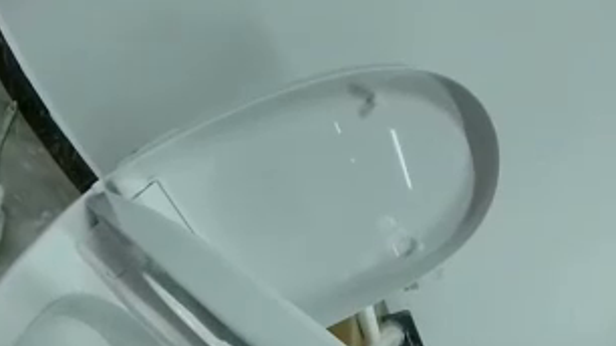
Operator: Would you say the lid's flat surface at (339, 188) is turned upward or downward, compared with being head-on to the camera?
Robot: Down.
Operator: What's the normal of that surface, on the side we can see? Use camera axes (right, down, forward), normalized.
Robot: (0.05, 0.31, -0.95)
